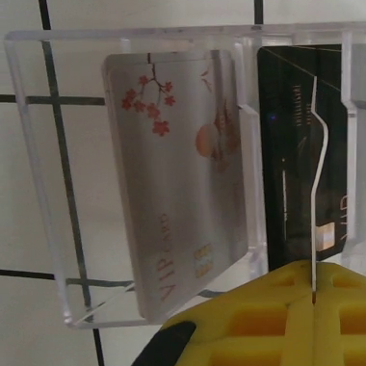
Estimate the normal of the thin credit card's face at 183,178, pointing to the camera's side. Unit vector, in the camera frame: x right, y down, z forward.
[0.68, 0.16, -0.72]
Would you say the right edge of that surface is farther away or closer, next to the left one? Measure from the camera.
Farther away
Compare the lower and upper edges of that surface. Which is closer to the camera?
The upper edge
